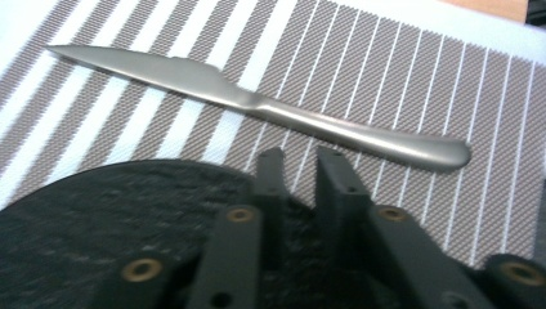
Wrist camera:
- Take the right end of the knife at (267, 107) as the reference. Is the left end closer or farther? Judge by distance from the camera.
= Farther
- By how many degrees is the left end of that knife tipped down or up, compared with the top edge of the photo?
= 18 degrees up
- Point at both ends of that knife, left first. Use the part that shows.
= (48, 35) and (464, 173)
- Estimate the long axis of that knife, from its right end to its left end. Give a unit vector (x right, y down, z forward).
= [-0.94, -0.33, 0.09]
